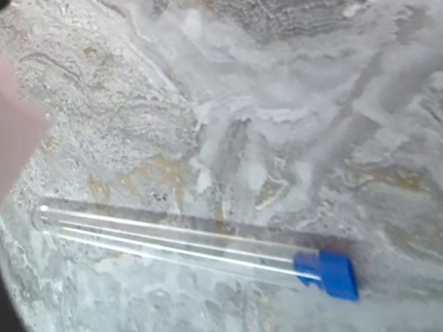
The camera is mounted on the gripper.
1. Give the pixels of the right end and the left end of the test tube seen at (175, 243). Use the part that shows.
(356, 282) and (33, 213)
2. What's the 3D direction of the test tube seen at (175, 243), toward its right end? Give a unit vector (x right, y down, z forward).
x=0.95, y=-0.02, z=-0.31
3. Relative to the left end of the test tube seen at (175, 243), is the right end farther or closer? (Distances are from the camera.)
Closer.
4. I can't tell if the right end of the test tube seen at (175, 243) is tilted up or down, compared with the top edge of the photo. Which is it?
Down.
